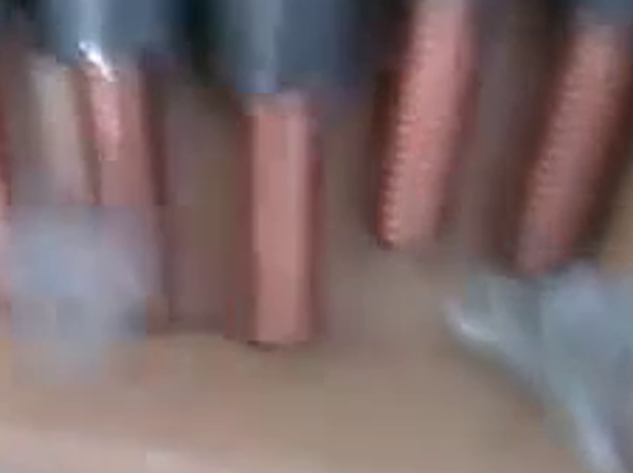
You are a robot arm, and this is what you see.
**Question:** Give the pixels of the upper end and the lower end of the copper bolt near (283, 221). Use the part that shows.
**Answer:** (282, 95) and (284, 344)

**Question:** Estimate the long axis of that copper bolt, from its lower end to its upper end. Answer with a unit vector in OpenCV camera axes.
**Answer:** [-0.01, -0.96, -0.28]

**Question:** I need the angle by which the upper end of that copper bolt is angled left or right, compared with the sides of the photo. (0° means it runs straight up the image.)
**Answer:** 0°

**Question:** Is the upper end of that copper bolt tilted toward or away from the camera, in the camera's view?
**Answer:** Toward the camera

